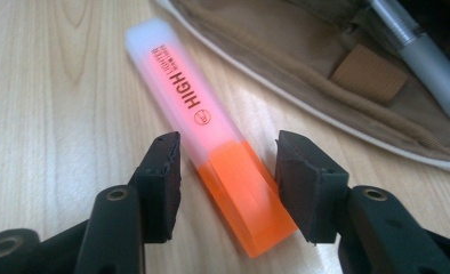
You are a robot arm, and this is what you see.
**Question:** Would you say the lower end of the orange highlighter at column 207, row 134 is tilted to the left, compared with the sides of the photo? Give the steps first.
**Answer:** Ends: lower column 276, row 244; upper column 138, row 23
Result: nope

